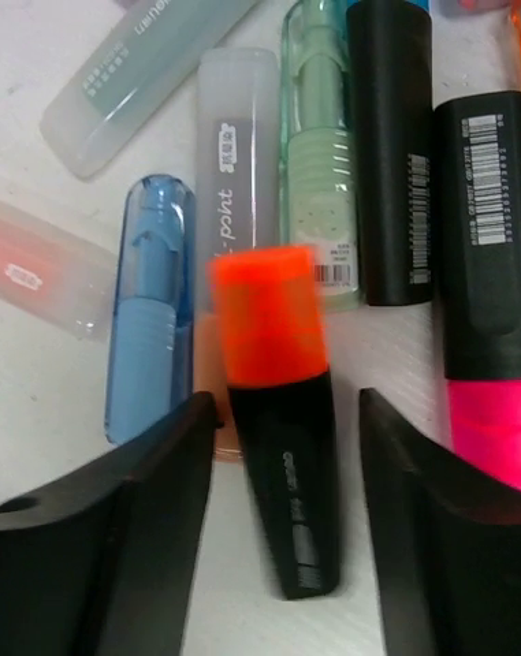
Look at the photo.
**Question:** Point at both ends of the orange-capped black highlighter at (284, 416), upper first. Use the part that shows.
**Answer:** (259, 249) and (311, 596)

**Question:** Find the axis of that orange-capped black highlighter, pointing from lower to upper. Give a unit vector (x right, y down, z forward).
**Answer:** x=-0.15, y=-0.97, z=-0.19

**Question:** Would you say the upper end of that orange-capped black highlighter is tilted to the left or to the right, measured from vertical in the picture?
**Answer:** Left.

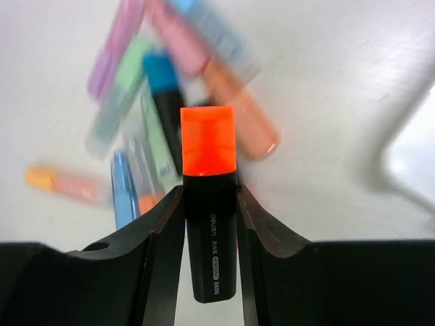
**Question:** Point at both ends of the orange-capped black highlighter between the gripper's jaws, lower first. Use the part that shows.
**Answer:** (214, 302) and (206, 107)

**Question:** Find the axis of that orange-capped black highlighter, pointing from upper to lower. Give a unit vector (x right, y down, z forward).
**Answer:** x=0.04, y=0.98, z=0.20

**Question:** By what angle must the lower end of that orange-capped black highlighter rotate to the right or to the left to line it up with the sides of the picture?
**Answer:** Turn it left by 2°.

